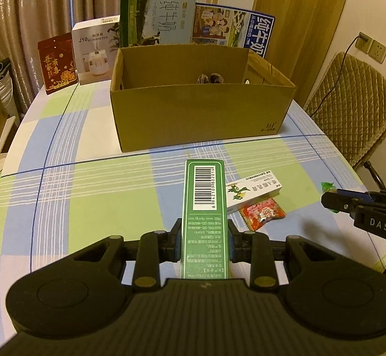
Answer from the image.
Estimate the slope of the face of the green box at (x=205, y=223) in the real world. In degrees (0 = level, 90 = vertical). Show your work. Normal (right, down, forward): x=-0.03, y=-0.52, z=-0.85
Up: x=0.09, y=-0.60, z=-0.80
Result: 9°.
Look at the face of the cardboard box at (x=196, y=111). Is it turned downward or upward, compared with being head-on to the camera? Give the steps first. Normal (right, down, forward): x=0.25, y=0.81, z=-0.53
Result: Down.
